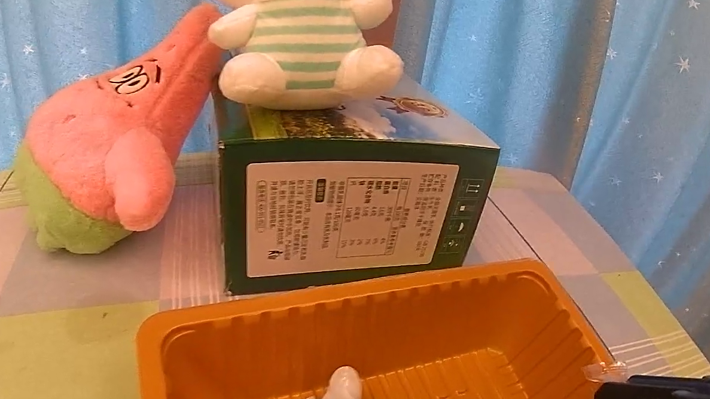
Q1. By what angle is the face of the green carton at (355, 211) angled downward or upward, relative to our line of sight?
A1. 32 degrees down

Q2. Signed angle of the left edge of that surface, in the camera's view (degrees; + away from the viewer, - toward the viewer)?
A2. -20

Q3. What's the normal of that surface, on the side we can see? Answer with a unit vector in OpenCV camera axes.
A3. (0.29, 0.49, -0.82)

